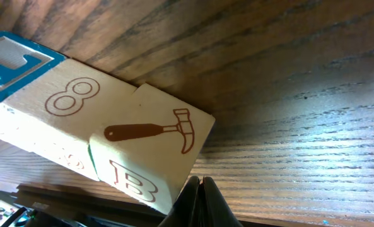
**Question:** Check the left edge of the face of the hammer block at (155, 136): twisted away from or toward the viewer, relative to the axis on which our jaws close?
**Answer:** toward the viewer

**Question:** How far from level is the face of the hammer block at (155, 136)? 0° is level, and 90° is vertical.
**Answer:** 82 degrees

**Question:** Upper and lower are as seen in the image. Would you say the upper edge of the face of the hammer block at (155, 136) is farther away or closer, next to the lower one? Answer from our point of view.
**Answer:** farther away

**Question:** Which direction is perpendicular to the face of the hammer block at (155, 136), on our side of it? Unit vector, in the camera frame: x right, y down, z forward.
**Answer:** x=0.12, y=-0.52, z=-0.84

